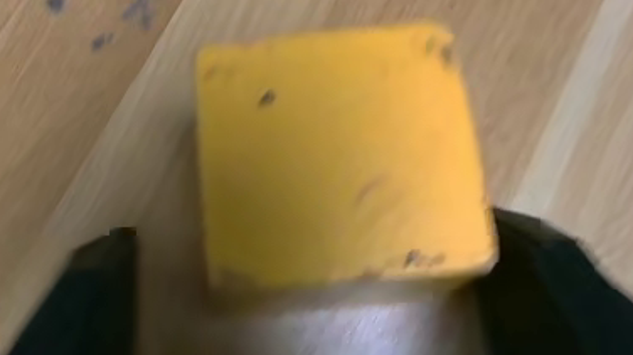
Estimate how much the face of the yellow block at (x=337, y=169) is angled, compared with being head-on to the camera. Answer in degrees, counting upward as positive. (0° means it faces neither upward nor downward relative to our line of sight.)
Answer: 17
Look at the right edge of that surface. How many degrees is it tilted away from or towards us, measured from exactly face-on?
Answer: 5 degrees away
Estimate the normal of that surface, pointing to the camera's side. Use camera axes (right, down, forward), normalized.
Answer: x=0.05, y=-0.27, z=-0.96
